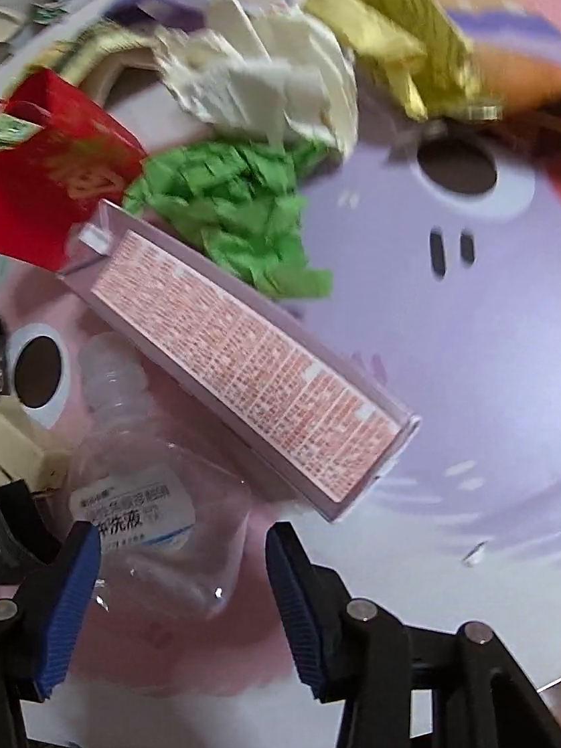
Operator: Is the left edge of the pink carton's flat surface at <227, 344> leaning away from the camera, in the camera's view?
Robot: Yes
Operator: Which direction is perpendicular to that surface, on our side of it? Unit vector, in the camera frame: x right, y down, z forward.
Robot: x=-0.30, y=-0.07, z=-0.95
